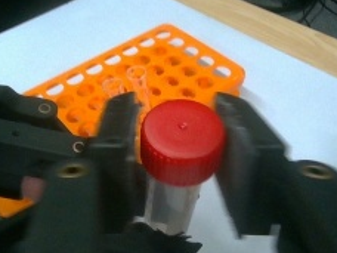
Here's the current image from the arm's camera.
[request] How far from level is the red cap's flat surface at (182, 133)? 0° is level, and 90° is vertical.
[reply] 8 deg
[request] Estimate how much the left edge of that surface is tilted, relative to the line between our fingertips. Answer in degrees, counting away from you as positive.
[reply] -2
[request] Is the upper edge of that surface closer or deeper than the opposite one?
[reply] Deeper
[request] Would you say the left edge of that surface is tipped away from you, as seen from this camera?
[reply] No
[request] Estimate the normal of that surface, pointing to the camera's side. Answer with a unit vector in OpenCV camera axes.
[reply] (0.10, -0.66, -0.75)
